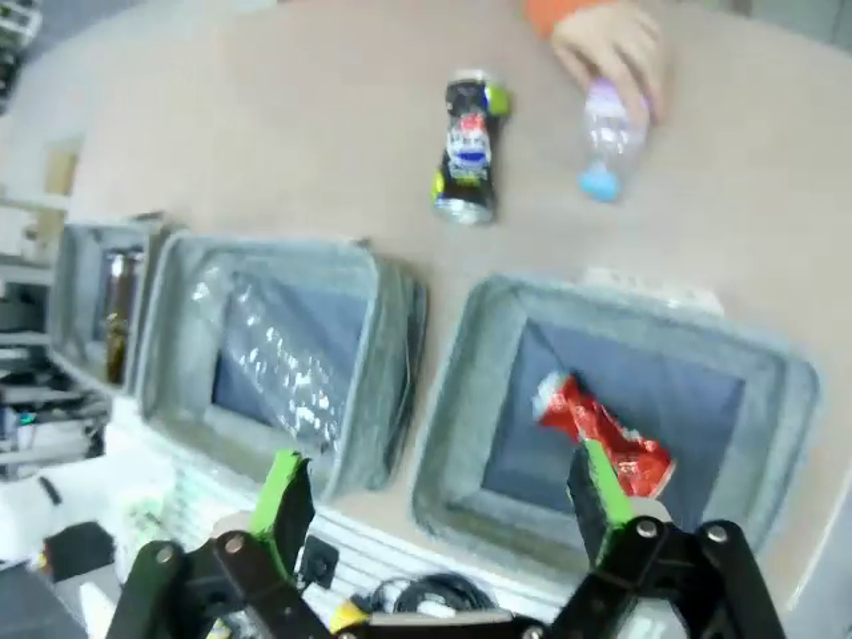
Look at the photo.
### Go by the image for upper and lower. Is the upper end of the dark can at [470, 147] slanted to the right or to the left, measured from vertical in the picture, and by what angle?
10 degrees right

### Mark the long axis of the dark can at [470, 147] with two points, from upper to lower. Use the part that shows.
[483, 71] and [457, 222]

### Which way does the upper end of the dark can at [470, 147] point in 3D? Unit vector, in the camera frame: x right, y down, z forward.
(0.17, -0.98, -0.01)

